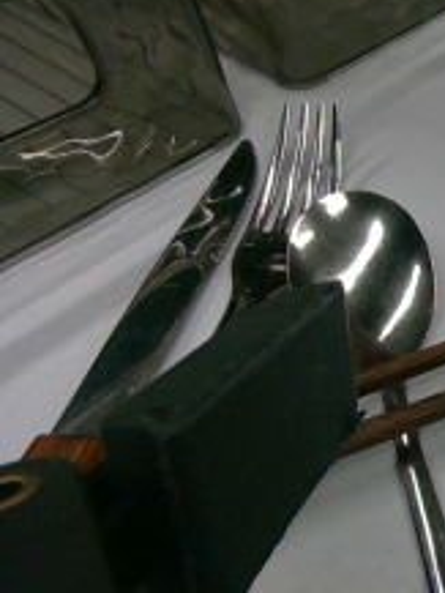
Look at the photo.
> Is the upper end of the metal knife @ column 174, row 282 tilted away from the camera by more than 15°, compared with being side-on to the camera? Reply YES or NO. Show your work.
Ends: upper column 258, row 147; lower column 77, row 439
Axis, lower to upper (right, down, forward): (0.34, -0.76, 0.55)
Result: YES
